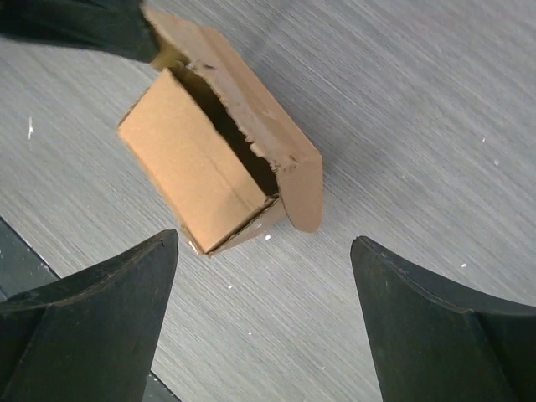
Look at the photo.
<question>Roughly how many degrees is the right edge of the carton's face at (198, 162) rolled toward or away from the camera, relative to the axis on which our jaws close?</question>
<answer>Toward by 20 degrees.</answer>
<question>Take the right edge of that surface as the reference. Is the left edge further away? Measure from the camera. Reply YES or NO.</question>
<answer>YES</answer>
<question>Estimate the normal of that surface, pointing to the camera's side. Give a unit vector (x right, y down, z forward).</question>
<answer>(-0.34, 0.11, -0.93)</answer>
